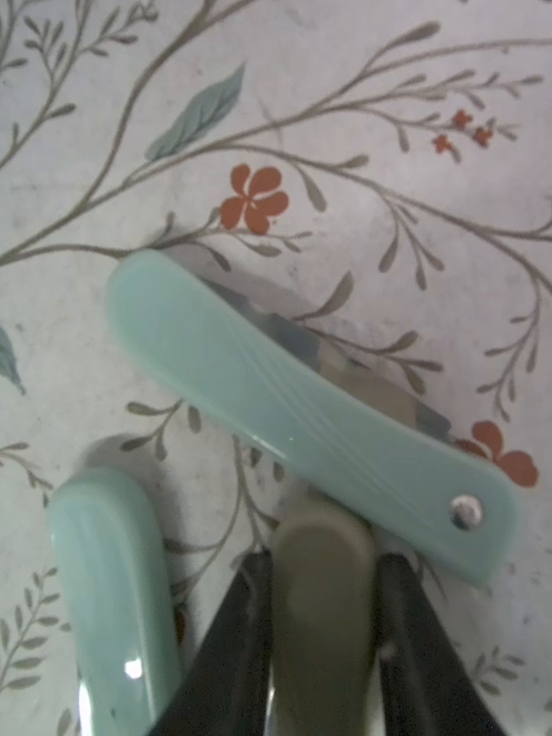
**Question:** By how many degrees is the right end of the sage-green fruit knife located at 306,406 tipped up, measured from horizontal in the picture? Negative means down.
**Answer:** -34

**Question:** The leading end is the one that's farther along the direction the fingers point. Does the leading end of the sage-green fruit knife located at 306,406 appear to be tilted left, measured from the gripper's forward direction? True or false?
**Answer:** True

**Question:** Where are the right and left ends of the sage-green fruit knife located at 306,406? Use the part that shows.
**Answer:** 511,544 and 112,276

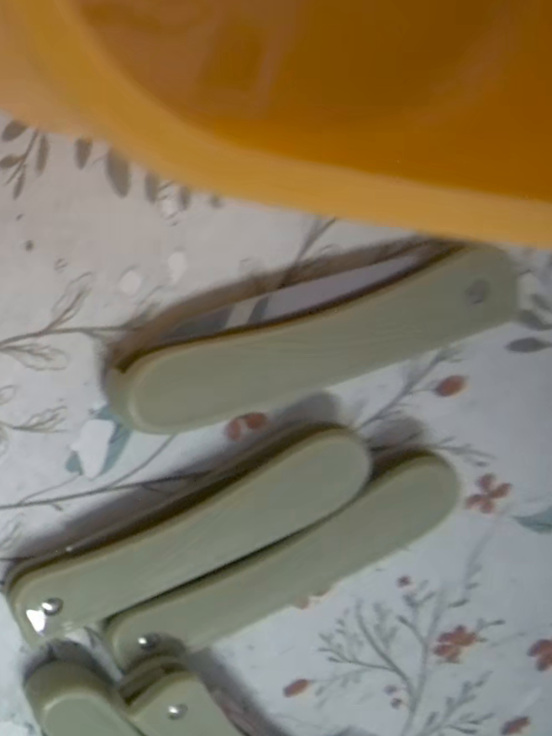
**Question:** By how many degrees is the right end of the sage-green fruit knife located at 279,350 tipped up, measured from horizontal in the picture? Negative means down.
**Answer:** 20

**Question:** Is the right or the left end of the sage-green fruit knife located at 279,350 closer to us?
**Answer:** The left end

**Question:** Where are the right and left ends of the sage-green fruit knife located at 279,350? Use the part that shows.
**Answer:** 516,266 and 112,409

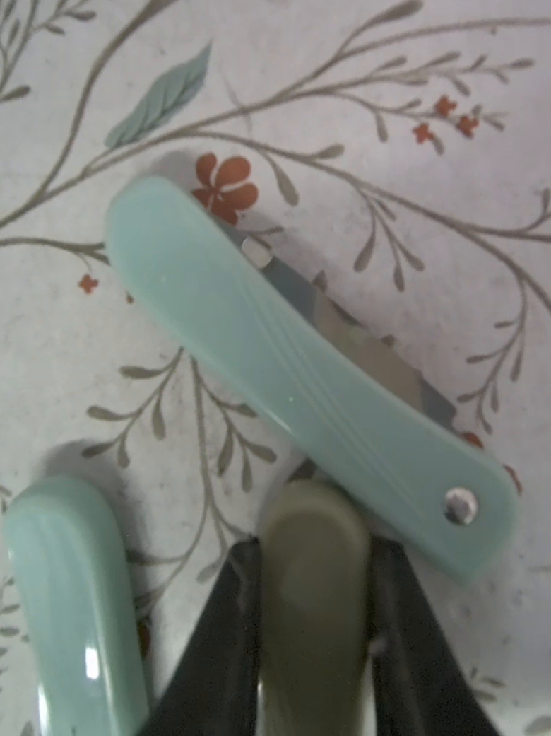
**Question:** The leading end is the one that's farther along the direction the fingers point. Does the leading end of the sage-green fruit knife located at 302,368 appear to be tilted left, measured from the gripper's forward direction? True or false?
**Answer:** True

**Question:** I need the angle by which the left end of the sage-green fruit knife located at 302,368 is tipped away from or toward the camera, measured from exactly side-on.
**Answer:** 2 degrees away from the camera

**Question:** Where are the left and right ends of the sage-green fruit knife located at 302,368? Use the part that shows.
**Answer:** 114,200 and 503,546

